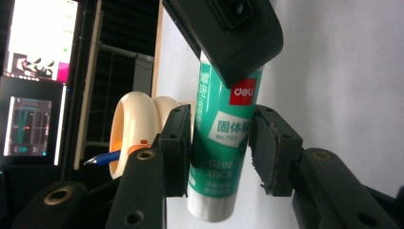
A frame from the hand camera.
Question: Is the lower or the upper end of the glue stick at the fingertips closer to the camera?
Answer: Upper.

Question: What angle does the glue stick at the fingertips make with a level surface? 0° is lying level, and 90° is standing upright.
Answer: 11 deg.

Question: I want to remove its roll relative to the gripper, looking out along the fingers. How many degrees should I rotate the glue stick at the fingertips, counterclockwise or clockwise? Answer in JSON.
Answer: {"turn": "counterclockwise", "degrees": 6}

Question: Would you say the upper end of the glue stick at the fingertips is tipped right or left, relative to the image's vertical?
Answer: Right.

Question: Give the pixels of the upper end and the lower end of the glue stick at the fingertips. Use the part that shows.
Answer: (231, 57) and (206, 220)

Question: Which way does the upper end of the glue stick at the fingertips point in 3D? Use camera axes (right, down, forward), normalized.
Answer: [0.11, -0.94, -0.34]

